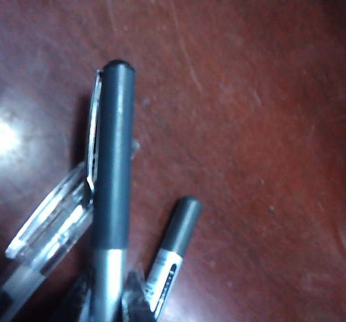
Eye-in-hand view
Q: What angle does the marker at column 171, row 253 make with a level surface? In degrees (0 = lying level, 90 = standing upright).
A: 1°.
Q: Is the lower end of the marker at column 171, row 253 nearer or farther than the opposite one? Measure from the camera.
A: Nearer.
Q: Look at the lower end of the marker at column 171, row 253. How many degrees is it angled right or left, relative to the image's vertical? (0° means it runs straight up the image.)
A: Left by 21°.
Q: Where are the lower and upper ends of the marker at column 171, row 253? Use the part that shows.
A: column 147, row 315 and column 193, row 196
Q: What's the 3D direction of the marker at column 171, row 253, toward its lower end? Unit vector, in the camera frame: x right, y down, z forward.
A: (-0.36, 0.84, -0.40)
